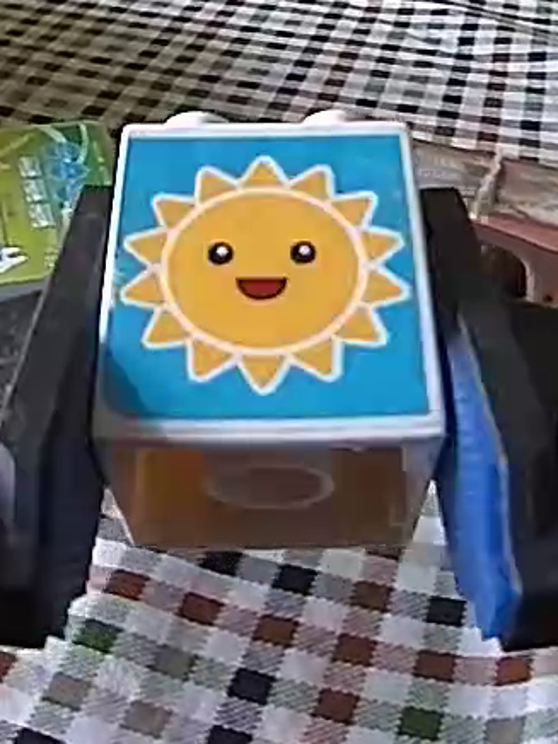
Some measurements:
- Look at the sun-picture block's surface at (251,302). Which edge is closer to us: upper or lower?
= the lower edge
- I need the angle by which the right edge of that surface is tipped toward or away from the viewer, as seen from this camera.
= toward the viewer by 2 degrees
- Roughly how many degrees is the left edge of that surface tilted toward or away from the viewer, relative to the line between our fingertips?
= away from the viewer by 1 degree
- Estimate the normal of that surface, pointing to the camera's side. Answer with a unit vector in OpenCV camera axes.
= (-0.01, -0.48, -0.88)
